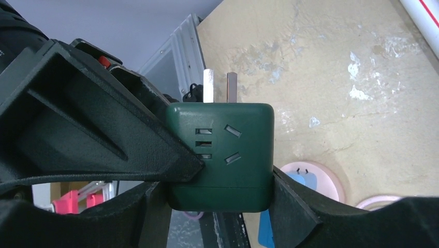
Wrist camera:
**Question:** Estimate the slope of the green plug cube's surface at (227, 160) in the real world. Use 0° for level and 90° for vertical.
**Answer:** 39 degrees

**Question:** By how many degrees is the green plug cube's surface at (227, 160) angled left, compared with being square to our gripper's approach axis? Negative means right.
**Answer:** 4

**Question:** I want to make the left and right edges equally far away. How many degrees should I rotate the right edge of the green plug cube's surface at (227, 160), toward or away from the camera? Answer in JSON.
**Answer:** {"turn": "away", "degrees": 2}

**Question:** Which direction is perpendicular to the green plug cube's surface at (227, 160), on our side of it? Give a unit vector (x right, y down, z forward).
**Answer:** [-0.07, 0.04, -1.00]

